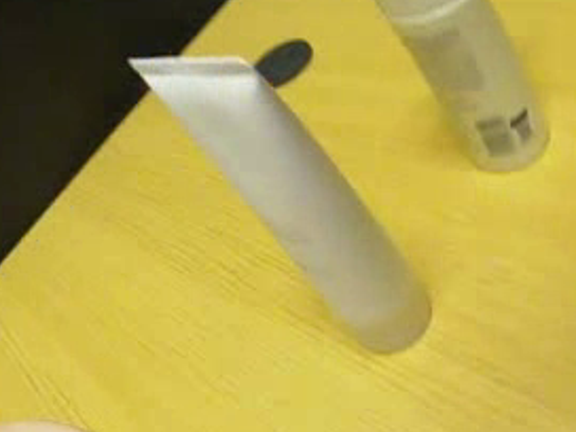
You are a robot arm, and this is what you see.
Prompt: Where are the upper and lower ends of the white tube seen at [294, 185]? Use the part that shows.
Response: [166, 36] and [407, 344]

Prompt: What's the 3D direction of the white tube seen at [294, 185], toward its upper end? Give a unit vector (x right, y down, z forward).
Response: (-0.47, -0.64, -0.61)

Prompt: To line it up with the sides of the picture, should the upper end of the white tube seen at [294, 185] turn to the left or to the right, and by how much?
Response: Turn it 38° to the right.

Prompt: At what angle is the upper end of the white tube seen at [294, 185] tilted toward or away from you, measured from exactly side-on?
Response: 39° toward me.

